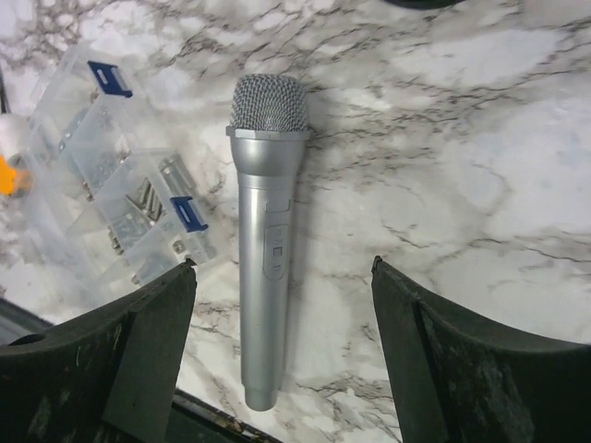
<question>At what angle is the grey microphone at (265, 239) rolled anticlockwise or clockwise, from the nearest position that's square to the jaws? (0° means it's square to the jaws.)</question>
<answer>Clockwise by 5 degrees</answer>
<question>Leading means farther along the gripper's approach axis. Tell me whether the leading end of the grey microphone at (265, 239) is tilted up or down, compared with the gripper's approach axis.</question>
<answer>Up</answer>
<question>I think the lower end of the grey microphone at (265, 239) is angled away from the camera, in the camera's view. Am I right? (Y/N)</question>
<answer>Y</answer>
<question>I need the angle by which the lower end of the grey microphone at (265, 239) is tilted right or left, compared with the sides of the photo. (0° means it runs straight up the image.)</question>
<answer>Left by 2 degrees</answer>
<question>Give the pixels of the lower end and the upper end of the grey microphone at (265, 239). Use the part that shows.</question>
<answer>(260, 410) and (271, 74)</answer>
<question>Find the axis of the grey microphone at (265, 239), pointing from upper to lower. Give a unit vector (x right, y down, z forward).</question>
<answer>[-0.06, 0.93, 0.35]</answer>
